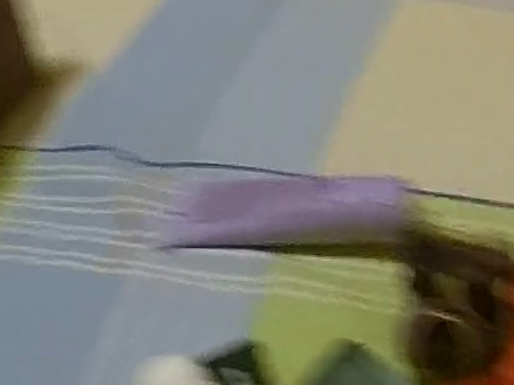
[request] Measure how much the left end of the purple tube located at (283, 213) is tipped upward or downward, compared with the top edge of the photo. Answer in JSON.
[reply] {"direction": "down", "degrees": 2}
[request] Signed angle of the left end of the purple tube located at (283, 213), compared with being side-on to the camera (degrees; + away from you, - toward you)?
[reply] 24
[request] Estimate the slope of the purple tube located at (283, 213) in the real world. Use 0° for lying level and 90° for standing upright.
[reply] 12°
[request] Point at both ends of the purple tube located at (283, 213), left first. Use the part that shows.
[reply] (157, 219) and (409, 209)
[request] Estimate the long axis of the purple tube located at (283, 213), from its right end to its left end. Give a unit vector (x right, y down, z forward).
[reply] [-0.91, 0.05, 0.42]
